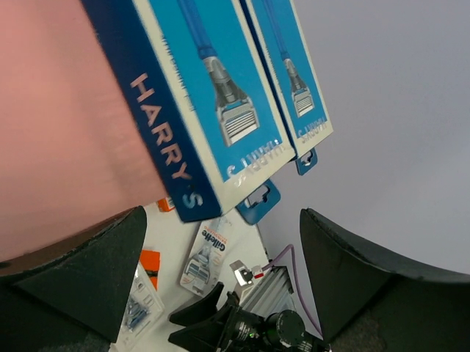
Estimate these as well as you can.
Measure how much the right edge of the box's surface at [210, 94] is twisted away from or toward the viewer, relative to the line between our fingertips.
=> 51° away
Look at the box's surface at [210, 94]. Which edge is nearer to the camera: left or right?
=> Left
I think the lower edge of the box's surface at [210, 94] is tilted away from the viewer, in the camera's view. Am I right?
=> No
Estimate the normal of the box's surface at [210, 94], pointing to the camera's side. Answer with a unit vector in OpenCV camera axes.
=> x=0.78, y=-0.22, z=-0.59
